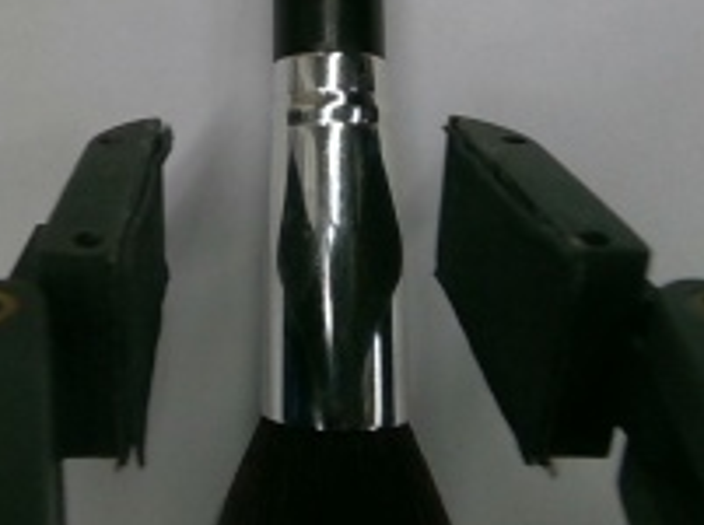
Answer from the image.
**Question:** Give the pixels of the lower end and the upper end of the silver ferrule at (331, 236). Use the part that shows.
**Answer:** (337, 429) and (325, 54)

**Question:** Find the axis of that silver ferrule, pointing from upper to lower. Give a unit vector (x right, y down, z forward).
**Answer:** [0.03, 1.00, -0.02]

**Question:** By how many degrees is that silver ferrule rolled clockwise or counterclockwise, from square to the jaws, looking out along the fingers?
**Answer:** counterclockwise by 1 degree

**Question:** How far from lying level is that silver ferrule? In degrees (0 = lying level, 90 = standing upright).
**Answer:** 4 degrees

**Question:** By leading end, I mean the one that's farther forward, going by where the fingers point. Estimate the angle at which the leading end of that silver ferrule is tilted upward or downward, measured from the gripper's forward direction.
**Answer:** upward by 62 degrees

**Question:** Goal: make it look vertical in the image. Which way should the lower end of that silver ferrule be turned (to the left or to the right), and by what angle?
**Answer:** turn it to the left by 2 degrees

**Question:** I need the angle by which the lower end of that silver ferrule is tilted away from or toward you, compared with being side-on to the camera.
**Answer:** toward me by 3 degrees

